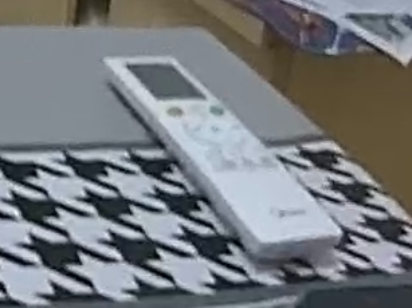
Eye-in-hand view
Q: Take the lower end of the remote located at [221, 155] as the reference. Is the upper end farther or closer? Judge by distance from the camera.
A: Farther.
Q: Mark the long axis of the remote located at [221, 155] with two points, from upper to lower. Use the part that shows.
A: [119, 45] and [316, 269]
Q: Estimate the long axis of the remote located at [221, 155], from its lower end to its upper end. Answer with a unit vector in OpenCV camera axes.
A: x=-0.46, y=-0.50, z=0.74
